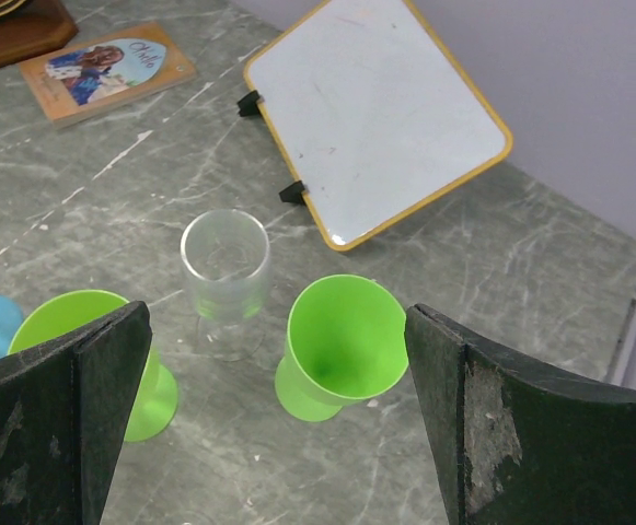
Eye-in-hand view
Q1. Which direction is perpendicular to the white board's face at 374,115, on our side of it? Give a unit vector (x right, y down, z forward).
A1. [-0.38, -0.17, -0.91]

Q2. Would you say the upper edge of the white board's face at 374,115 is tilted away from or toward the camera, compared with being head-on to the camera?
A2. Away

